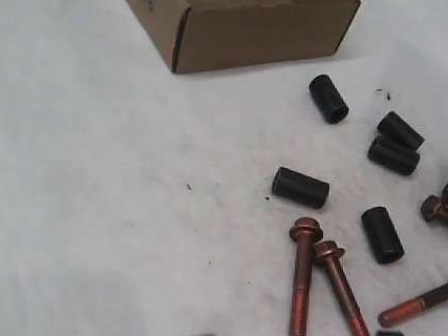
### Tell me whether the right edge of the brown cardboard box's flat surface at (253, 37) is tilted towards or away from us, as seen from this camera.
Away.

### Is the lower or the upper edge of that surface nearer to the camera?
The upper edge.

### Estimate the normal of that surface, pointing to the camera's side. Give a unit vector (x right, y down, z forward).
x=0.46, y=0.74, z=-0.49

